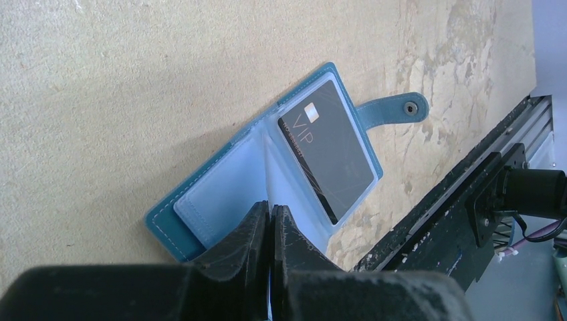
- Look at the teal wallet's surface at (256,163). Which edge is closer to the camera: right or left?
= left
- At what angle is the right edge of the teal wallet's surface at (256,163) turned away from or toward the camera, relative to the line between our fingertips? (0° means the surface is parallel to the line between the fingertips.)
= away by 37 degrees
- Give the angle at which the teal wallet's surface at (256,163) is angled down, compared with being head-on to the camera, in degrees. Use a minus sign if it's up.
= 1
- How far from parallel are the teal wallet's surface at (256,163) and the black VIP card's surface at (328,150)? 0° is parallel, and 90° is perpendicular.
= 2 degrees
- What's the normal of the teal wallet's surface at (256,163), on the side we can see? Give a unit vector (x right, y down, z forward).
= [0.60, 0.01, -0.80]
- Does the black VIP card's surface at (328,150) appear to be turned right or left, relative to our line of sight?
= right
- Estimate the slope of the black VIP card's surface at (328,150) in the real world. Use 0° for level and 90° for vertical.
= 1 degree
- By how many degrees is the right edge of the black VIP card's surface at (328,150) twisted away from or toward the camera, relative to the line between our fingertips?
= away by 35 degrees
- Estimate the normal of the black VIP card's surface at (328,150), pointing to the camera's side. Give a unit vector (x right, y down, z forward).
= [0.56, 0.01, -0.83]
